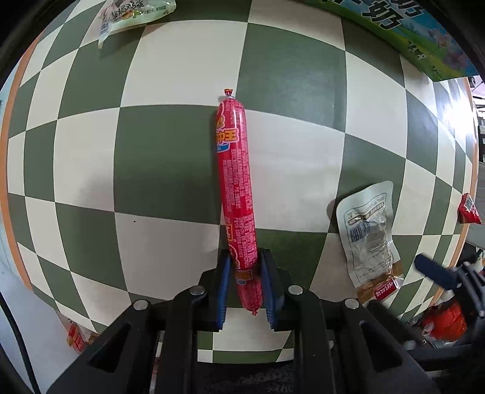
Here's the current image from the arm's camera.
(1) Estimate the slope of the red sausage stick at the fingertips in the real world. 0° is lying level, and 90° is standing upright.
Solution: 3 degrees
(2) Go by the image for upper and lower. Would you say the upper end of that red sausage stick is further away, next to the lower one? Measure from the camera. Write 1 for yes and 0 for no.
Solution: 0
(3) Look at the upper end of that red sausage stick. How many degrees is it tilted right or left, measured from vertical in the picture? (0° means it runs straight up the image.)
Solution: Left by 6 degrees
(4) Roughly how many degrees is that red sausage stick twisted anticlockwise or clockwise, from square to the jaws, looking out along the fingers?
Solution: Anticlockwise by 6 degrees
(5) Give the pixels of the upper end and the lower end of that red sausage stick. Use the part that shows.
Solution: column 226, row 89 and column 250, row 315
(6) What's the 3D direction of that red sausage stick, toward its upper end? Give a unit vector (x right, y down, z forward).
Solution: (-0.10, -0.98, -0.16)
